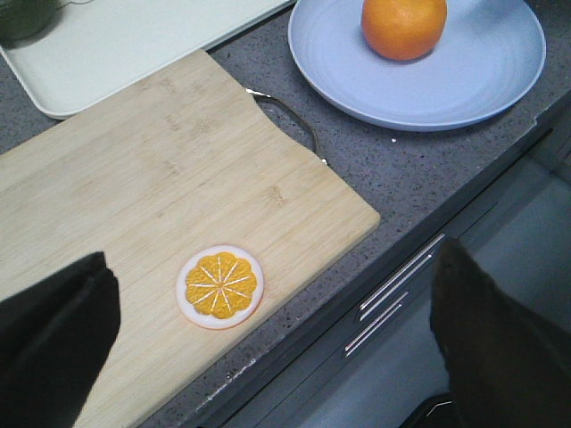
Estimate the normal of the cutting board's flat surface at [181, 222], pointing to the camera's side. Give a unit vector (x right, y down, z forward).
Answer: [-0.03, -0.48, -0.87]
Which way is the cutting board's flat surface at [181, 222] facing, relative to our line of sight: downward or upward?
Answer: up
